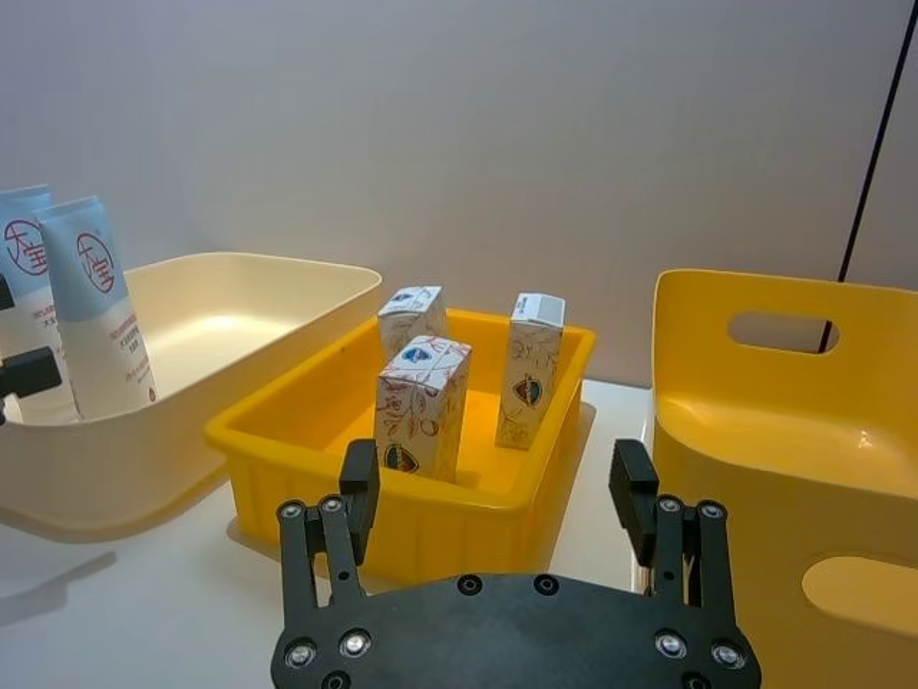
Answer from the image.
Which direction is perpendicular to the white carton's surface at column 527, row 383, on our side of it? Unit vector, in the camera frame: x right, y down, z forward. x=-0.30, y=0.36, z=-0.88
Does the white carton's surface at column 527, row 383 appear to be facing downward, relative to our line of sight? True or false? True
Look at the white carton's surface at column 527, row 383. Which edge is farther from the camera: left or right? The left edge
